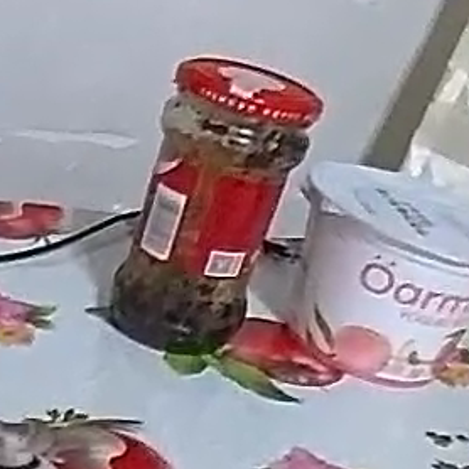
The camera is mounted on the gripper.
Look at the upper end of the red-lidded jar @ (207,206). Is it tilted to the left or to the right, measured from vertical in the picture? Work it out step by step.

Ends: upper (259,66); lower (158,347)
Result: Right.

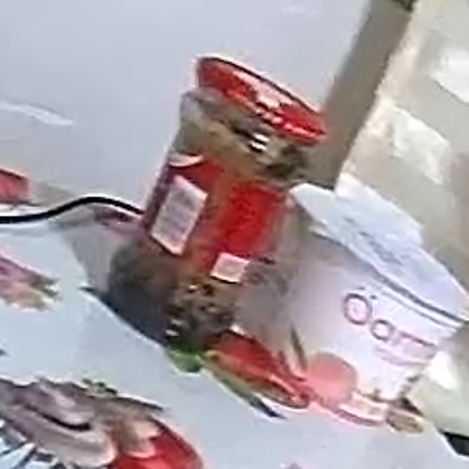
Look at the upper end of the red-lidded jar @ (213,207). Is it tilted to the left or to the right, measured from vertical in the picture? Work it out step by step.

Ends: upper (269,80); lower (152,334)
Result: Right.

